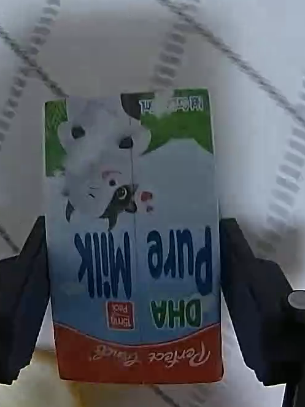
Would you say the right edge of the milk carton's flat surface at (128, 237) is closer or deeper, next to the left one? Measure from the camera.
Closer

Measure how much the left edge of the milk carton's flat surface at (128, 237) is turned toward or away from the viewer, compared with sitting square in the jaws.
Away by 8°

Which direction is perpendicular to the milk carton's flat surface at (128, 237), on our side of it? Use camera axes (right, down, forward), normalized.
x=-0.09, y=0.02, z=-1.00

